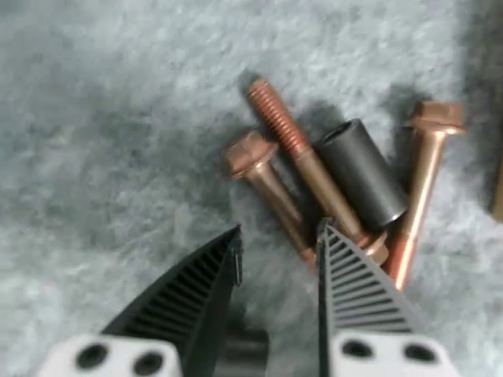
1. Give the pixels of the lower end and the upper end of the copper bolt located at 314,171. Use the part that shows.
376,266 and 254,80
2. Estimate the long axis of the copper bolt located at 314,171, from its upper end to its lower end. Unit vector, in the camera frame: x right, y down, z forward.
[0.55, 0.84, 0.02]
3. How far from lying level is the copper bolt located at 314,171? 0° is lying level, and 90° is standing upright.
7°
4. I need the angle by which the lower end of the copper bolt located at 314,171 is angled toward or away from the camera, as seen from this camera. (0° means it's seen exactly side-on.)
away from the camera by 5°
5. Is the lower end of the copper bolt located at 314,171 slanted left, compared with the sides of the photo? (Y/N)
N
